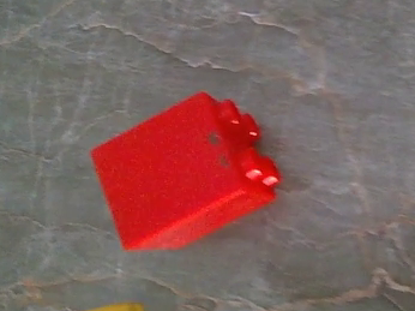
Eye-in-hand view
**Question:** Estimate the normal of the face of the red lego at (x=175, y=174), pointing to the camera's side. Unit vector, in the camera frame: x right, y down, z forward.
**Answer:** [-0.40, -0.16, -0.90]

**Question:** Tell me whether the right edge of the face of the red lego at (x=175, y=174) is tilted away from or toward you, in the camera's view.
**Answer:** Toward me

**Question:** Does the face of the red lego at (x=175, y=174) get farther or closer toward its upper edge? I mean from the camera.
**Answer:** Farther

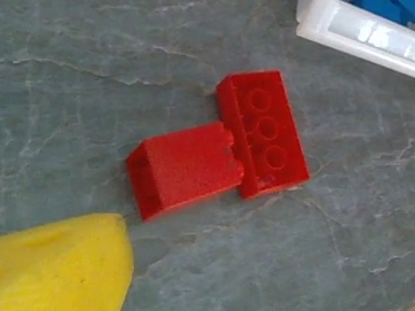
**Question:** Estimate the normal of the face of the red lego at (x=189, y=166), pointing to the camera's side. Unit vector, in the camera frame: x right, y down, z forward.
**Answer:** [0.35, -0.25, -0.90]

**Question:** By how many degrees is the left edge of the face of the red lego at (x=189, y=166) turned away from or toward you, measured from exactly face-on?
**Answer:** 19 degrees toward me

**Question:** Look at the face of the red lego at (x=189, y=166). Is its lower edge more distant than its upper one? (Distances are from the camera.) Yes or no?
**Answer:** No

